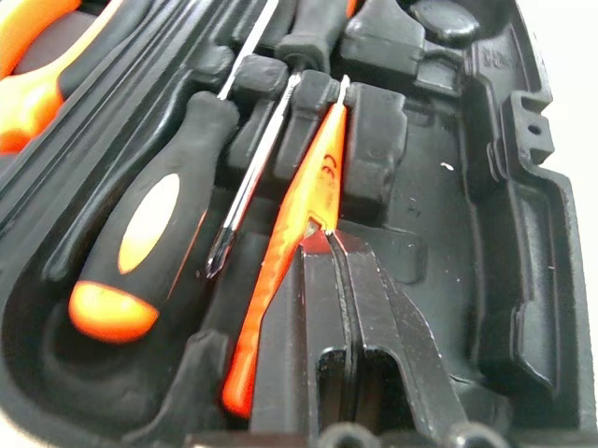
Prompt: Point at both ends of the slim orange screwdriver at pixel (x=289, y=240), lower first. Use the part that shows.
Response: (x=217, y=406) and (x=359, y=81)

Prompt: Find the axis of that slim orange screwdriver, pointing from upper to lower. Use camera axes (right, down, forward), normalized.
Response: [-0.32, 0.76, -0.57]

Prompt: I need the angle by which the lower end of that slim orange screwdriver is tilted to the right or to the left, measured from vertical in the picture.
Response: 23 degrees to the left

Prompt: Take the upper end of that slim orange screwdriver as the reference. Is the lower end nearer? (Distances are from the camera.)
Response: yes

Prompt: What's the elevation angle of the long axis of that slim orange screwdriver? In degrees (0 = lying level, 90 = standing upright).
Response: 4 degrees

